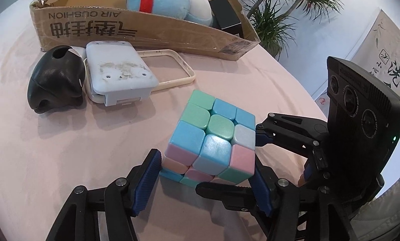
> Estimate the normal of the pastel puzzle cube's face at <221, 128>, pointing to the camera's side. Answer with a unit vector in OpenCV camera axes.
(0.27, -0.62, -0.74)
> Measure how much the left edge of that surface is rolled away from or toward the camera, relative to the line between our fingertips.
15 degrees toward
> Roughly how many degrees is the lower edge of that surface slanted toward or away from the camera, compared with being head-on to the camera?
39 degrees toward
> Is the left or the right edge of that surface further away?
right
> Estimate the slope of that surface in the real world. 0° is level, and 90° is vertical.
9 degrees
